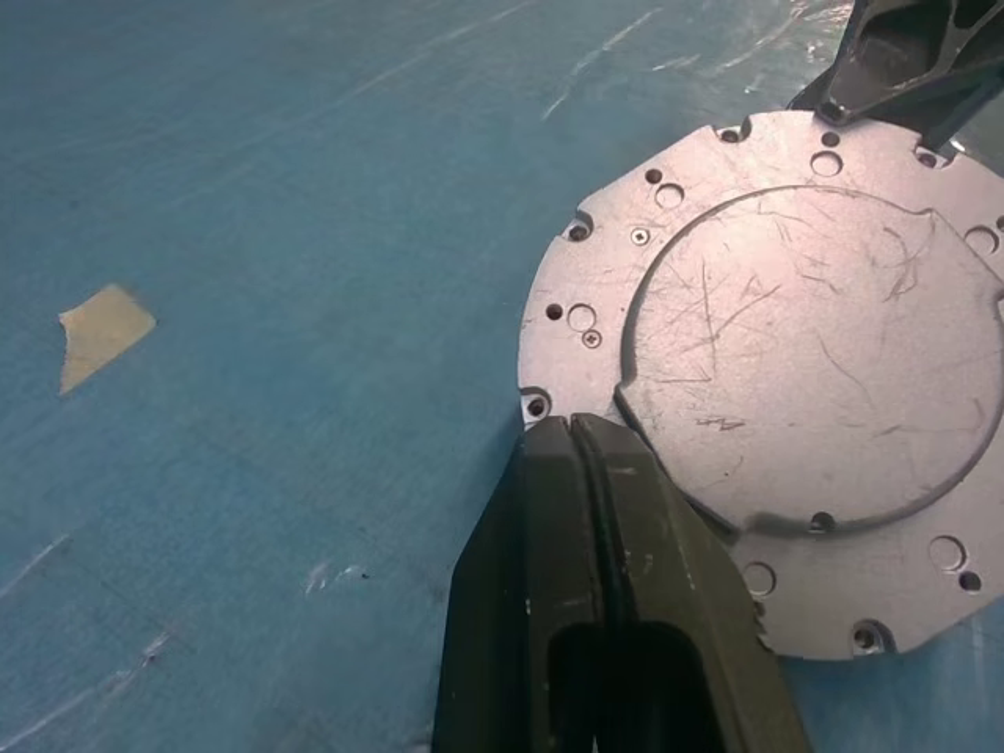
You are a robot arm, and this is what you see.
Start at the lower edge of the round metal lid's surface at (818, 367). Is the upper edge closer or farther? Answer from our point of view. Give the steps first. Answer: Normal (right, down, forward): (-0.09, -0.33, -0.94)
Result: Farther.
